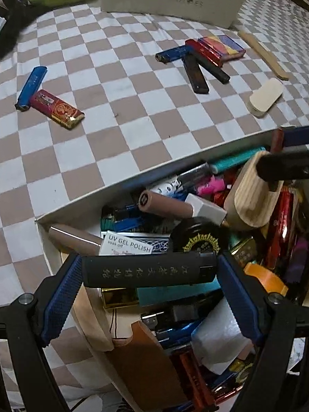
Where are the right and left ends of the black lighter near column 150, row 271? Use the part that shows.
column 217, row 265 and column 82, row 273

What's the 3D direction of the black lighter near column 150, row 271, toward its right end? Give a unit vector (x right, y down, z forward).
x=0.99, y=-0.02, z=0.14

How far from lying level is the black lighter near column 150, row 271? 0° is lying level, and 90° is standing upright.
2°

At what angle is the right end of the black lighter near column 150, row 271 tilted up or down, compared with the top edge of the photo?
up by 3°

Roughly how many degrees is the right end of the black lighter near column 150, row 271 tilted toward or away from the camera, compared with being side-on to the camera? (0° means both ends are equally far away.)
away from the camera by 7°

